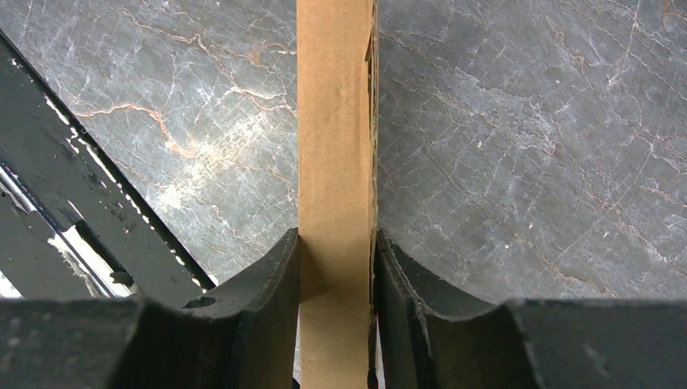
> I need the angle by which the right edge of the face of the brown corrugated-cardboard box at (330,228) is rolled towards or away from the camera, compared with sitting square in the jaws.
towards the camera by 6 degrees
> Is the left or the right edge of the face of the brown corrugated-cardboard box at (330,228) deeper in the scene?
the left edge
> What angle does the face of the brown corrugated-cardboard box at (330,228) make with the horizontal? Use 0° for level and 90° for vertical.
6 degrees
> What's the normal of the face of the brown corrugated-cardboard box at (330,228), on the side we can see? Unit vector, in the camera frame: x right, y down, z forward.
[-0.11, 0.05, -0.99]
